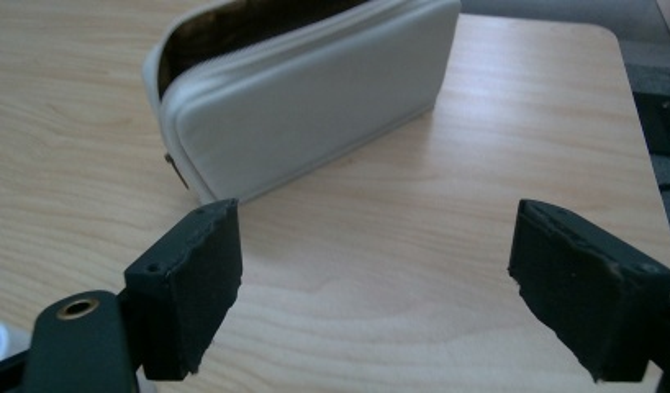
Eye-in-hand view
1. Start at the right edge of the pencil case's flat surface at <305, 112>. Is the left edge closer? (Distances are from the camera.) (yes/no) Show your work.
Normal (right, down, forward): (0.51, 0.66, -0.55)
Result: Yes.
